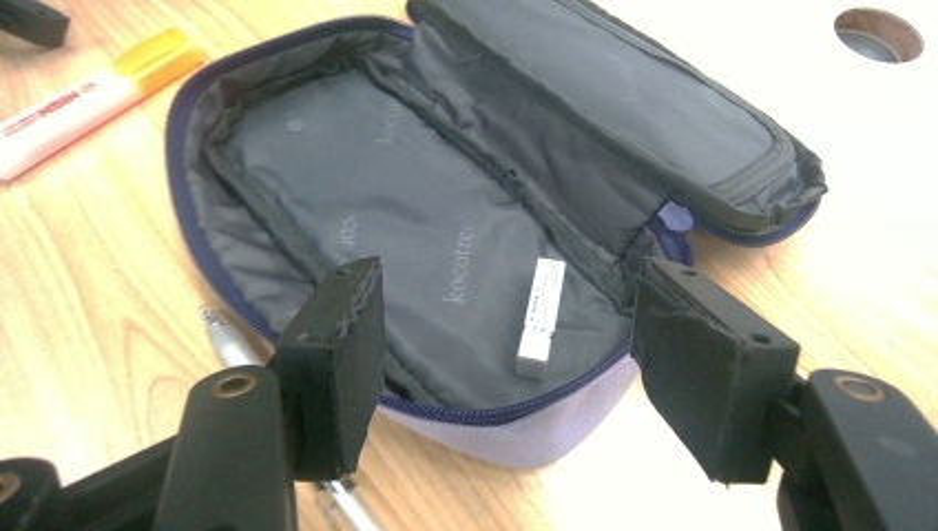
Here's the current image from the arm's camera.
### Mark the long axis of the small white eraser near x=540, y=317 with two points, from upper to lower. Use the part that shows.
x=552, y=258 and x=528, y=377

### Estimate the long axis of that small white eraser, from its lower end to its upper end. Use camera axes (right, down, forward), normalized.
x=0.25, y=-0.82, z=0.51

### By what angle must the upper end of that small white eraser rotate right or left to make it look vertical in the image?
Turn it 11 degrees left.

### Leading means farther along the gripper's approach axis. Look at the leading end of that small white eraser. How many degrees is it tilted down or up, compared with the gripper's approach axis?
40 degrees up.

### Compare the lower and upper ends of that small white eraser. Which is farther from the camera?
Upper.

